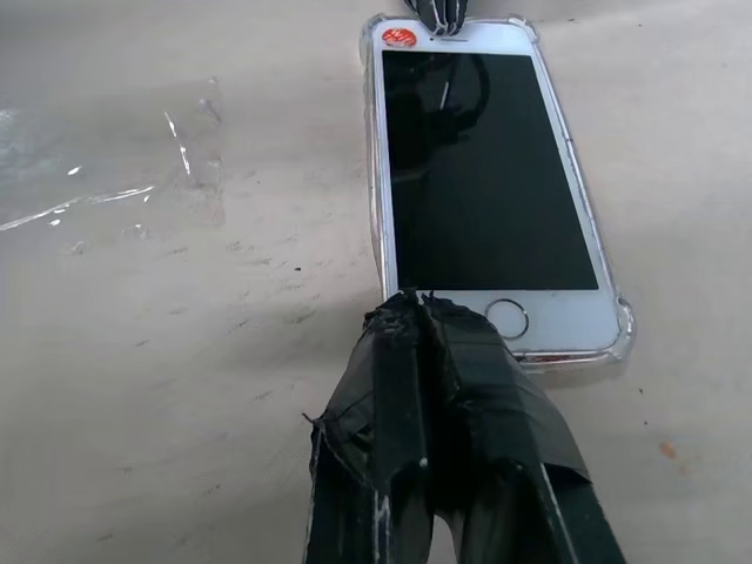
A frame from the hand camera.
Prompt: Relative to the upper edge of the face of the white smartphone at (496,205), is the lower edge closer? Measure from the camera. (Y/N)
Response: Y

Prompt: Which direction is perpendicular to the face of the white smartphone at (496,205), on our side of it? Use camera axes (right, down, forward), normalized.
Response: x=0.06, y=-0.41, z=-0.91

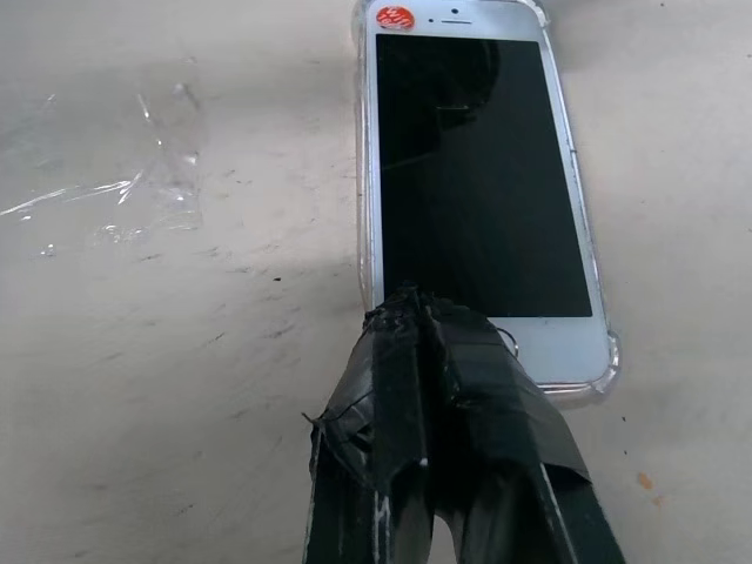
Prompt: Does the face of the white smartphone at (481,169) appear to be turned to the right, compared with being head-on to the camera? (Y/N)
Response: Y

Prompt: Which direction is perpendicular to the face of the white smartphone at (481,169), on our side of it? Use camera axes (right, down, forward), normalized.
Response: x=0.07, y=-0.30, z=-0.95

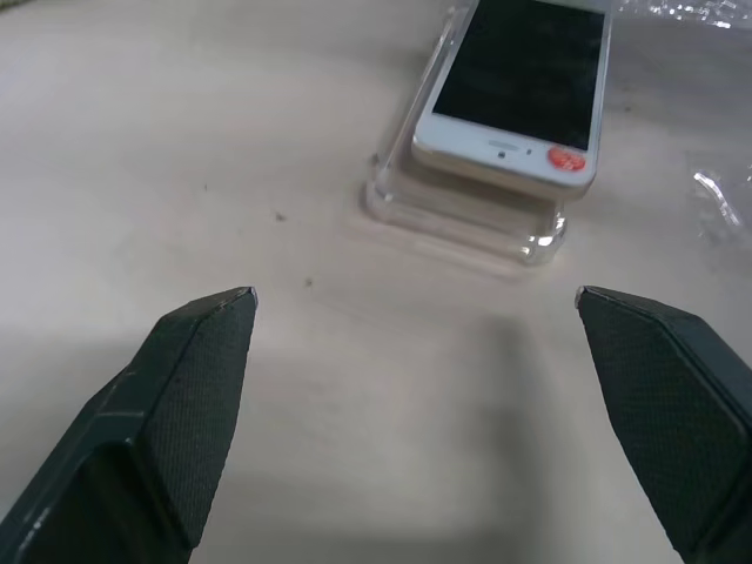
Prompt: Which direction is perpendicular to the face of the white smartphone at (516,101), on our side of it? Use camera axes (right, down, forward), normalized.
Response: x=0.02, y=-0.53, z=-0.85

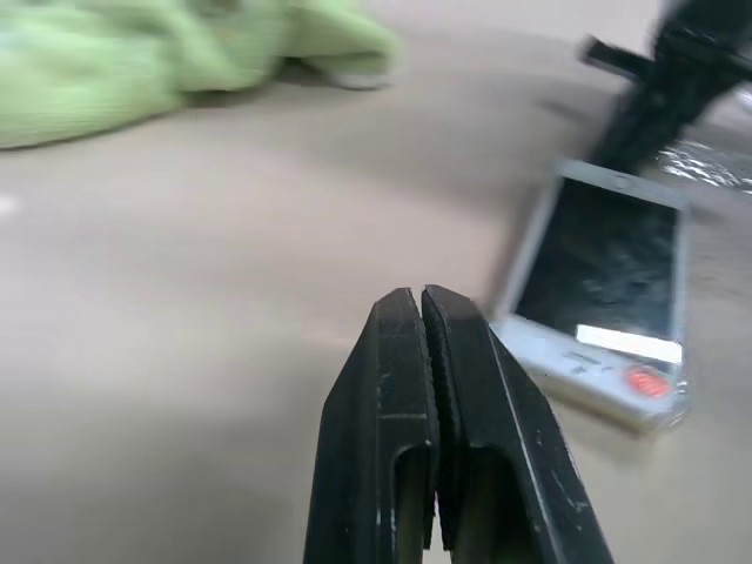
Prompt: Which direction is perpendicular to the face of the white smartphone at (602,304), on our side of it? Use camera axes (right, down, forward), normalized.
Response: x=0.05, y=-0.67, z=-0.74

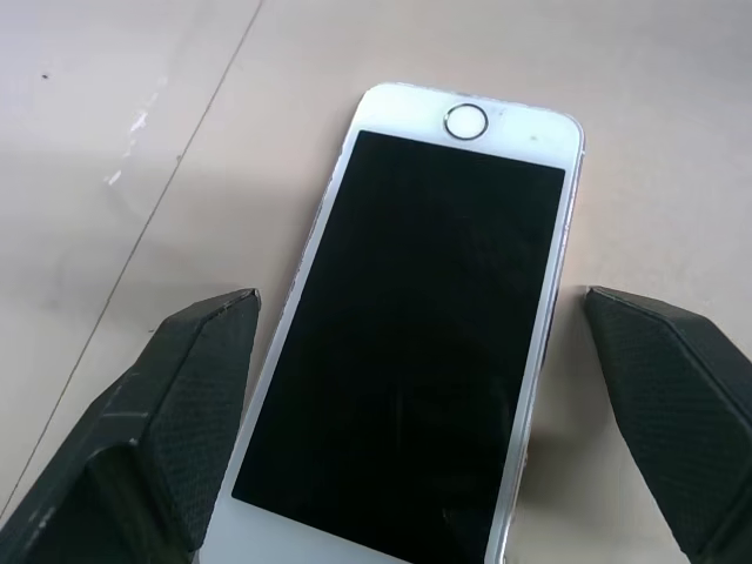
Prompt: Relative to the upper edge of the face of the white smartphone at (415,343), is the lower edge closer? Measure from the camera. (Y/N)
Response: Y

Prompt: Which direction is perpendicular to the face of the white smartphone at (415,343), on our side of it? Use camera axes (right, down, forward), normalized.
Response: x=-0.14, y=-0.32, z=-0.94

